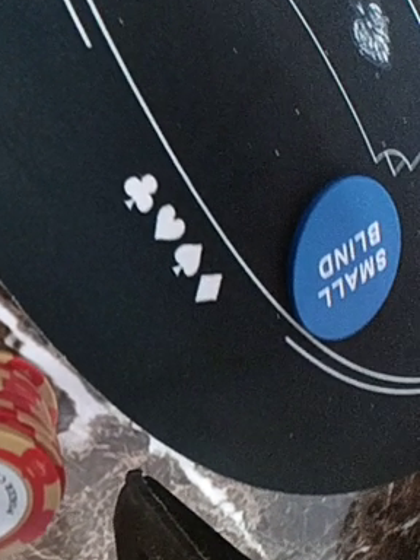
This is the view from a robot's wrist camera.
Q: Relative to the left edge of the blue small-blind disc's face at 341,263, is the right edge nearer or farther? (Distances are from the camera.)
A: farther
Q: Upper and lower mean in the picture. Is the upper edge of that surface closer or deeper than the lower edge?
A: closer
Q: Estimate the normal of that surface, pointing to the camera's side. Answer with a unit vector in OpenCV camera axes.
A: (0.50, 0.29, -0.82)
